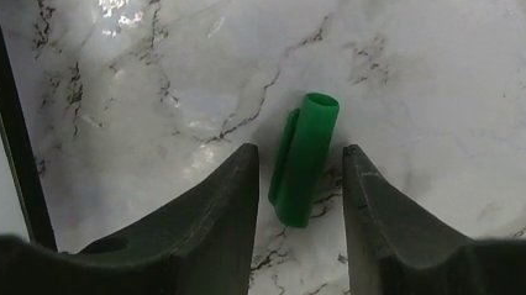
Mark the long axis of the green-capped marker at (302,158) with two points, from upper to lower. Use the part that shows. (319,93) and (284,224)
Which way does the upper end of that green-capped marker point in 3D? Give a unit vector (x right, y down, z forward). (0.20, -0.86, -0.46)
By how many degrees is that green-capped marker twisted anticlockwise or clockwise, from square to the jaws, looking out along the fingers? Clockwise by 17°
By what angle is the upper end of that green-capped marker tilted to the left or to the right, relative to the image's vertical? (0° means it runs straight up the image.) Right by 15°
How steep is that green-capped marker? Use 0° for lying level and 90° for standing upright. 1°
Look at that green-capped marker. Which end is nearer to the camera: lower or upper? Upper
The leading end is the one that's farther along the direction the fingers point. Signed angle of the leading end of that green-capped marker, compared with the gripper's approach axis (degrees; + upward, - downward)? 60
